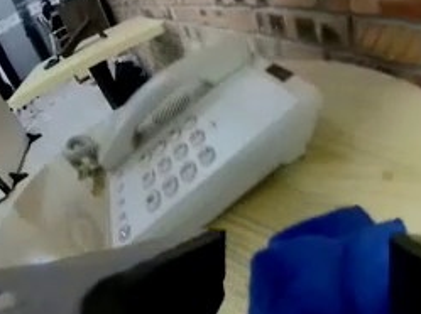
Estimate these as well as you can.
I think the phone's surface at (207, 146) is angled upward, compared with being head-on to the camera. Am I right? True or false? True.
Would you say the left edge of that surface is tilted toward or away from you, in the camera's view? Away.
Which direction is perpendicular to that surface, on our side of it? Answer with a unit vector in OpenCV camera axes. (-0.56, -0.53, -0.64)
